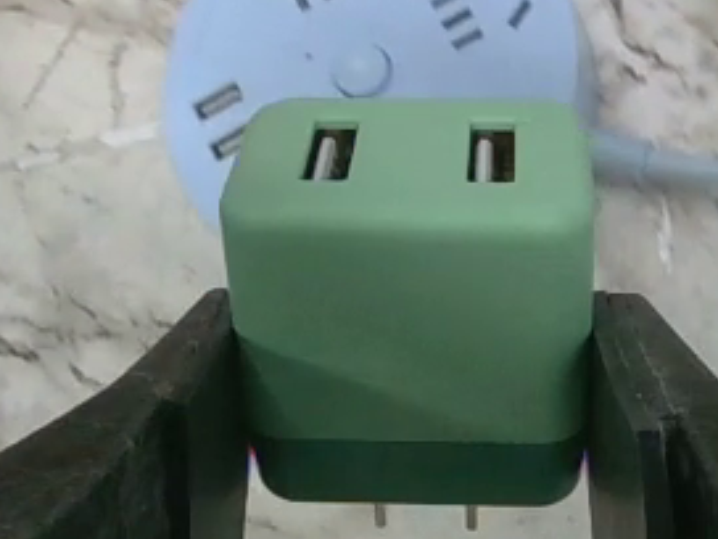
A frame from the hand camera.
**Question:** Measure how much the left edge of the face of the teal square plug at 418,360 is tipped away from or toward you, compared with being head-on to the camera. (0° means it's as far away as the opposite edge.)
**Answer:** away by 4 degrees

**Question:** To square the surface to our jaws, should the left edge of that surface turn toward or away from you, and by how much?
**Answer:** turn it toward me by 1 degree

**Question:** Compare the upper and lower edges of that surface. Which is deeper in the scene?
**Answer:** lower

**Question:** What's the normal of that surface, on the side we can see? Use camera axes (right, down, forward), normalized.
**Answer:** x=-0.10, y=0.60, z=-0.79

